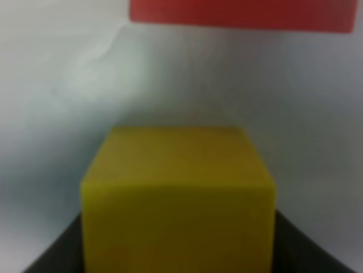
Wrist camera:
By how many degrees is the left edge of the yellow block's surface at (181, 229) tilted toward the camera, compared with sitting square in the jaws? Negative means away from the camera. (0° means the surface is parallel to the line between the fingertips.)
-1
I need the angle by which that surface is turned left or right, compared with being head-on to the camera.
3 degrees right
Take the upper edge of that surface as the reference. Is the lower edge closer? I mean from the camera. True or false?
false
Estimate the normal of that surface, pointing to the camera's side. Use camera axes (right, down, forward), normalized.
(0.05, 0.28, -0.96)
